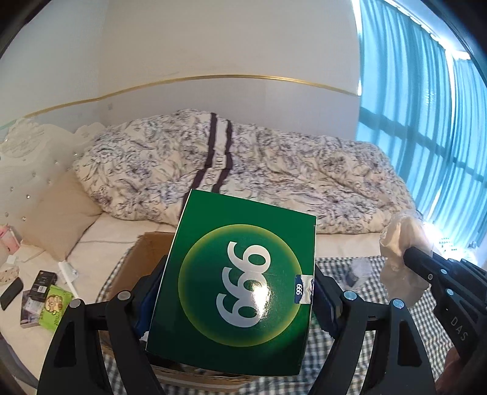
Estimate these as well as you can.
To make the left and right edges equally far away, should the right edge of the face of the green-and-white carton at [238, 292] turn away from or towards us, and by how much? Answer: Turn it towards us by 6°
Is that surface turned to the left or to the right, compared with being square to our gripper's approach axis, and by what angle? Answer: Right by 7°
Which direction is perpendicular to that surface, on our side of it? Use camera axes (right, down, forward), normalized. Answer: (0.13, -0.52, -0.85)
